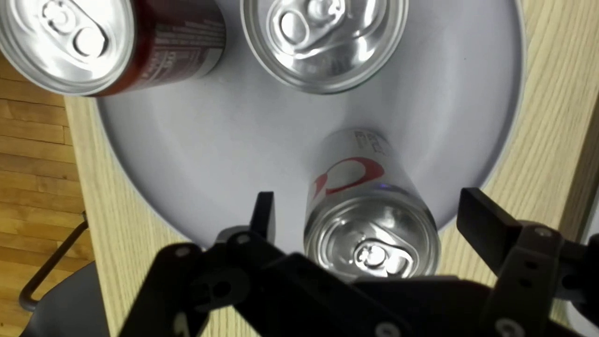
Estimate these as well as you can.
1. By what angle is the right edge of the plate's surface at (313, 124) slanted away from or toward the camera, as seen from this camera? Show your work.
Normal (right, down, forward): x=-0.09, y=0.31, z=-0.95
Result: Toward by 3°
